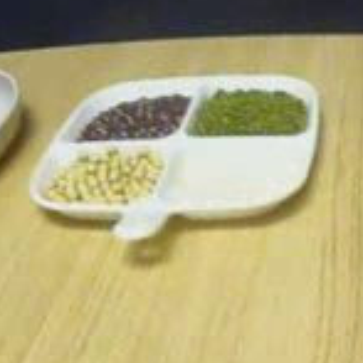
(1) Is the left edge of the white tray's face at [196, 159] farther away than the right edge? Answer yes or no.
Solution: yes
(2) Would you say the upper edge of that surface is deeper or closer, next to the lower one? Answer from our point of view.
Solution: deeper
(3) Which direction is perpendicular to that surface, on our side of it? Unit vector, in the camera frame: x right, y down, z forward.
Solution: [-0.20, -0.82, -0.54]
